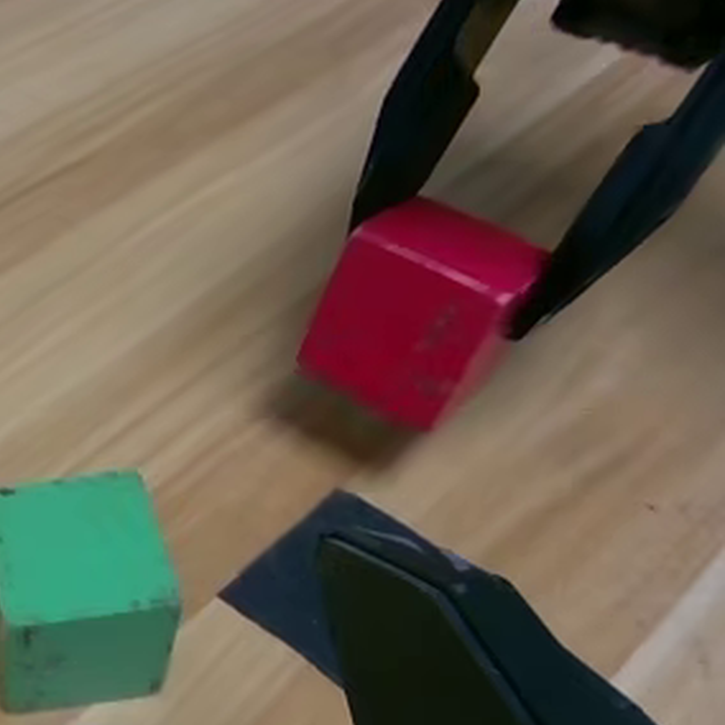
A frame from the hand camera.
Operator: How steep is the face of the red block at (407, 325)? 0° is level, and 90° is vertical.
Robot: 75 degrees
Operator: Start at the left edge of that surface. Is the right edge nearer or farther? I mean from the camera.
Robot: Nearer
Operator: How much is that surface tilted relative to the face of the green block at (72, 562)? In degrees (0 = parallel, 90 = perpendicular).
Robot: 75 degrees
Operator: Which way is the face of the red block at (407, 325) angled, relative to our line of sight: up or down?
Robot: Down
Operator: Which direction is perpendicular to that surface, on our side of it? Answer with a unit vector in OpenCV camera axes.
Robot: (-0.42, 0.28, -0.87)
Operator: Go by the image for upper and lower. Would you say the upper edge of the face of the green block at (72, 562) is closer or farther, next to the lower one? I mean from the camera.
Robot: Farther
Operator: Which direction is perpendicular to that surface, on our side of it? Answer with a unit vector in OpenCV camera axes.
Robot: (0.24, -0.72, -0.65)
